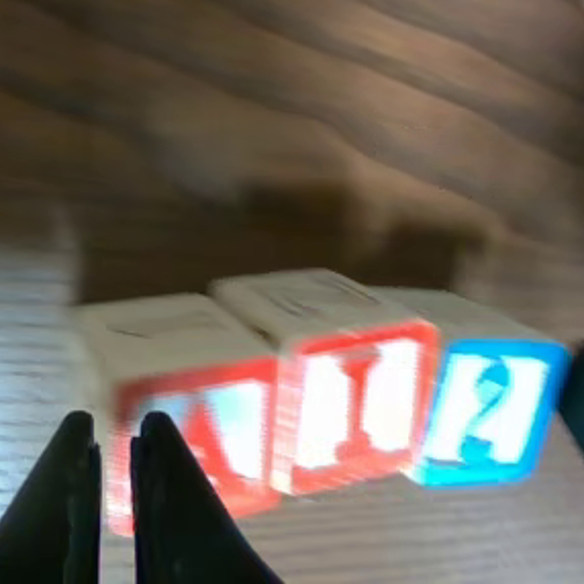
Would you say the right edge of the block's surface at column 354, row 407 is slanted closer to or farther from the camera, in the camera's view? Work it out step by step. Normal (right, down, forward): x=0.51, y=0.30, z=-0.81
Result: farther
